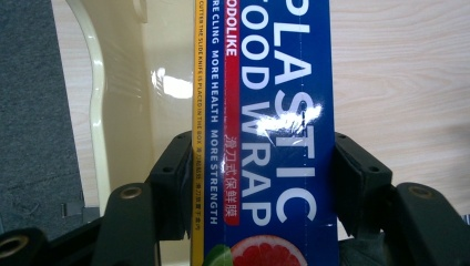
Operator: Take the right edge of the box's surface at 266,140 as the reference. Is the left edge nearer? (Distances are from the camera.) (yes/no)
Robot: yes
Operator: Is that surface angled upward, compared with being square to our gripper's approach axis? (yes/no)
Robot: yes
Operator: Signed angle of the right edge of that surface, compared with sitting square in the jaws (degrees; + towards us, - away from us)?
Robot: -4
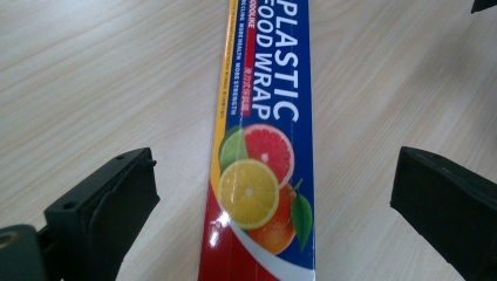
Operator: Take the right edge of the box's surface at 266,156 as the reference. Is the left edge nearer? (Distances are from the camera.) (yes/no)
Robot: yes
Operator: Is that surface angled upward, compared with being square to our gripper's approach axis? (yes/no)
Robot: yes
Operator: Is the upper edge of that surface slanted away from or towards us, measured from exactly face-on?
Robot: away
